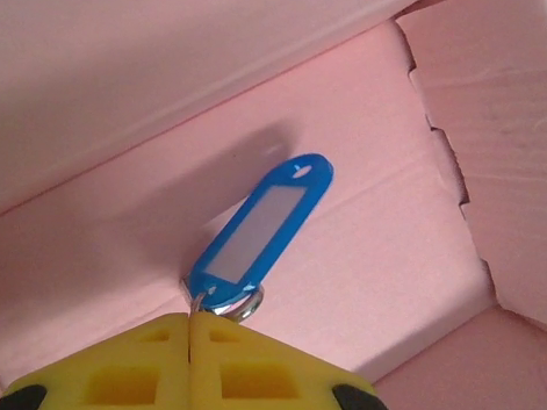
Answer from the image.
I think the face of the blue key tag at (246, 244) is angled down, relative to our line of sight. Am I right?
no
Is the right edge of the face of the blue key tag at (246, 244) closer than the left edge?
yes
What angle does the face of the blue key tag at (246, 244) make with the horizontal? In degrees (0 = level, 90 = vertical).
80 degrees
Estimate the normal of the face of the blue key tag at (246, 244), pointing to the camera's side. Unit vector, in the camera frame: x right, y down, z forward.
[-0.56, -0.61, -0.56]
